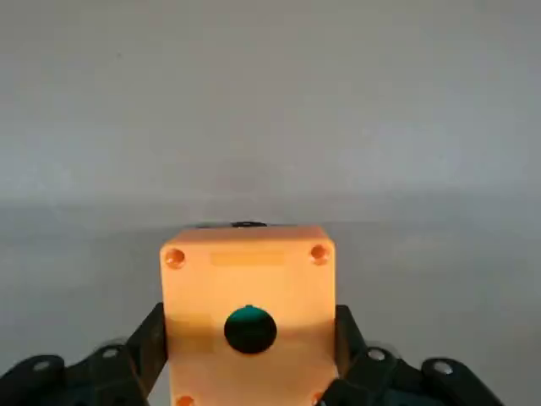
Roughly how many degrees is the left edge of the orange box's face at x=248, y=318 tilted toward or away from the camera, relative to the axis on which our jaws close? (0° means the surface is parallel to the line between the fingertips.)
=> 1° toward the camera
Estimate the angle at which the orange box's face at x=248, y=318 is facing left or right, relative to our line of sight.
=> 4° left
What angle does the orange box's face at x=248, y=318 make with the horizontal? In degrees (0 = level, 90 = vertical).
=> 5°
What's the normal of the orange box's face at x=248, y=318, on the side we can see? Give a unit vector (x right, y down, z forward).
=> x=0.00, y=0.06, z=-1.00
